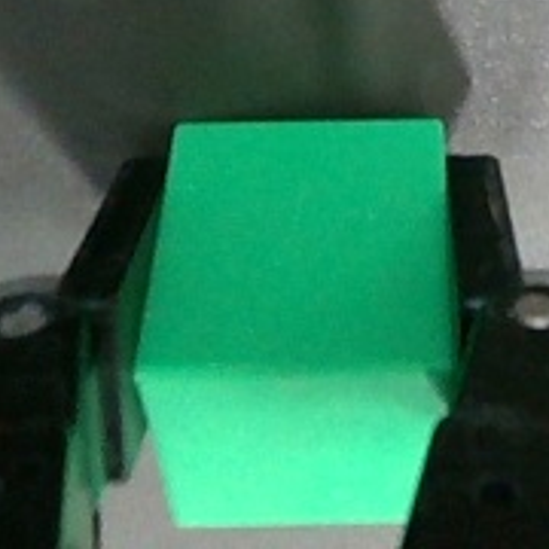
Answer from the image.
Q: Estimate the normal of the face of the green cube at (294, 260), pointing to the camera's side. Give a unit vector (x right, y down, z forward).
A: x=-0.03, y=-0.57, z=-0.82
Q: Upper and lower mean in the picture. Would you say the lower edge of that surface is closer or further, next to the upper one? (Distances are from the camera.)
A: Closer.
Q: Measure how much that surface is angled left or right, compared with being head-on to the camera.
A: Left by 2°.
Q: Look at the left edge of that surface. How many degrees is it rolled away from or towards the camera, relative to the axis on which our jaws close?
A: Towards the camera by 3°.
